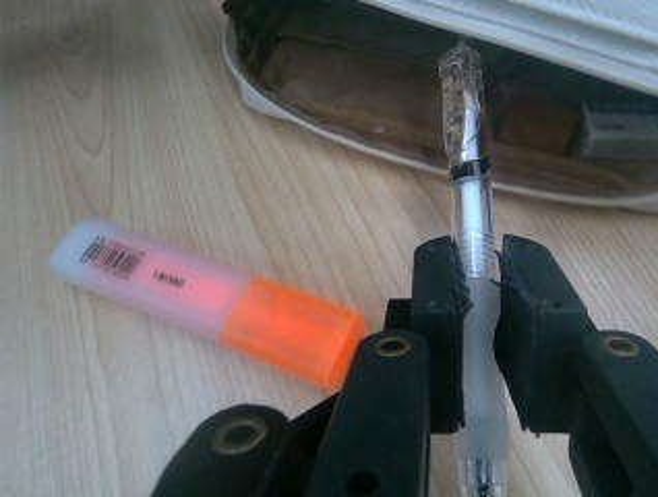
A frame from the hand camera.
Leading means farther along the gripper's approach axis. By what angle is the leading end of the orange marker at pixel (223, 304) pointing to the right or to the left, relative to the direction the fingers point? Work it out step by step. Ends: left (61, 240); right (354, 356)
Axis, right to left (right, down, forward): x=-0.84, y=-0.29, z=0.46
Fingers: x=0.22, y=-0.30, z=0.93
Result: left by 71°
